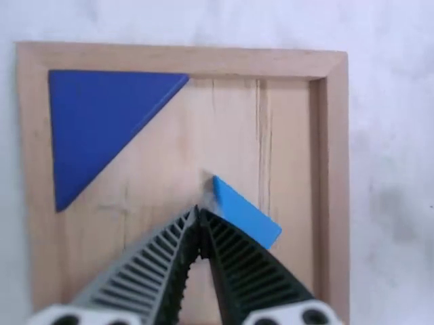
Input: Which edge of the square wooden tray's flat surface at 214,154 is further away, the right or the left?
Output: Right
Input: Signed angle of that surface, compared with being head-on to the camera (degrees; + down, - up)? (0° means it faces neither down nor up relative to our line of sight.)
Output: 1
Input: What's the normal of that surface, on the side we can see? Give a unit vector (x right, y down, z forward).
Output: (0.15, 0.04, -0.99)
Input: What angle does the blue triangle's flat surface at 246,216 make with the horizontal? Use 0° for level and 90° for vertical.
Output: 2 deg
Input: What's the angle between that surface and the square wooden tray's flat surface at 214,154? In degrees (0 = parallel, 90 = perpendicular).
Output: 1 deg
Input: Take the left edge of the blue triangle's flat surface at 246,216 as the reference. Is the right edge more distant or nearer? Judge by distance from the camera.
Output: More distant
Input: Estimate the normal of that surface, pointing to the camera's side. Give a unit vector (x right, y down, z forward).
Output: (0.13, 0.03, -0.99)
